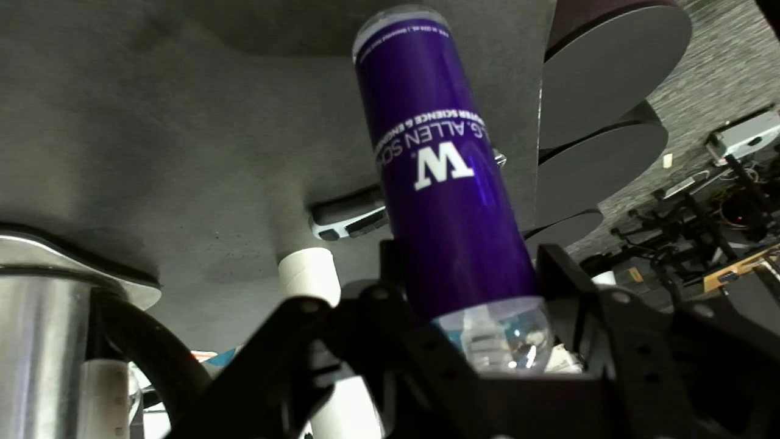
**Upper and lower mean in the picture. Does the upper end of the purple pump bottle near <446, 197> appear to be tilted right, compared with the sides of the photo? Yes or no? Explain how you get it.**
Ends: upper <390, 8>; lower <501, 383>
Result: no

